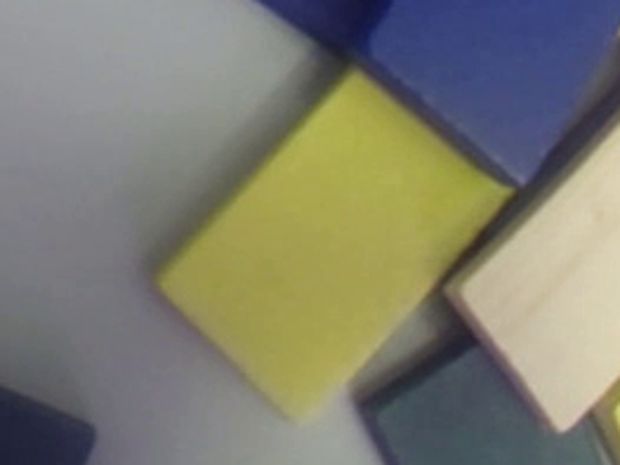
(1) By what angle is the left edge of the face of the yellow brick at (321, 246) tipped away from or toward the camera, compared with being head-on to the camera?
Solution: 11 degrees toward the camera
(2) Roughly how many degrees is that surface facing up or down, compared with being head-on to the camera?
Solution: 1 degree down
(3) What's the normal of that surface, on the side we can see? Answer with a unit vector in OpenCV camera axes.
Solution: [0.18, 0.00, -0.98]
